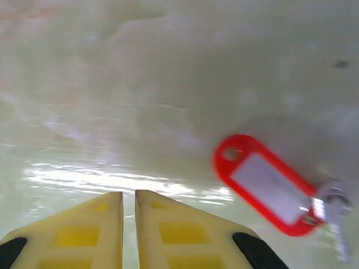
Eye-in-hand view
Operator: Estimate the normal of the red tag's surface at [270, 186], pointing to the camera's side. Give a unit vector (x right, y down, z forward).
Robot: x=-0.03, y=0.26, z=-0.97
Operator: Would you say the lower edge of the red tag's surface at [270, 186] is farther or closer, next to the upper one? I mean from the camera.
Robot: Farther.
